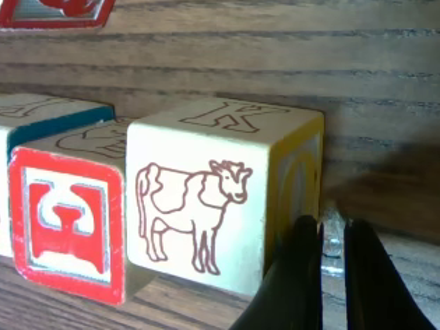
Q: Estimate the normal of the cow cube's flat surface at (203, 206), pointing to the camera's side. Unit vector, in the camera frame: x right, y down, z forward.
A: (-0.50, 0.26, -0.82)
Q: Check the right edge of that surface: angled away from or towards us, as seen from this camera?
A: Towards.
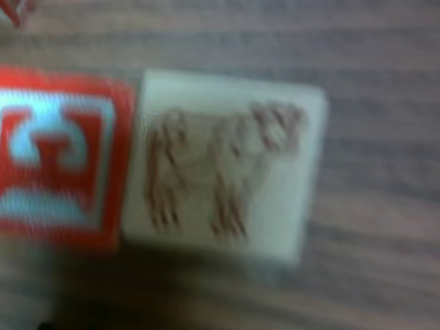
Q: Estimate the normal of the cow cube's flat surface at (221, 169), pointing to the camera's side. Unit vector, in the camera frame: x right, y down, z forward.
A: (0.19, -0.06, -0.98)
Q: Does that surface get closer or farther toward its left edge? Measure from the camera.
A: Closer.
